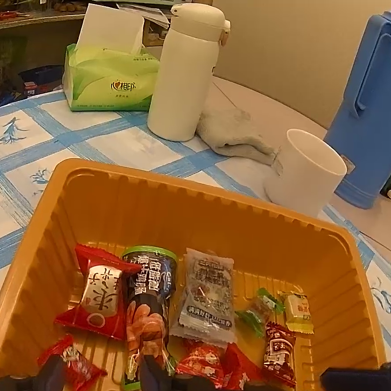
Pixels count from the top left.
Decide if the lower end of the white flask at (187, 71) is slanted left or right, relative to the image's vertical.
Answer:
left
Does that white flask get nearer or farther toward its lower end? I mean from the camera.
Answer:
farther
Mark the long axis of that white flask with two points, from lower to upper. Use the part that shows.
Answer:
(168, 139) and (205, 4)
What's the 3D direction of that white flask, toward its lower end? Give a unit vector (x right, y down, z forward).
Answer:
x=-0.32, y=0.75, z=0.59
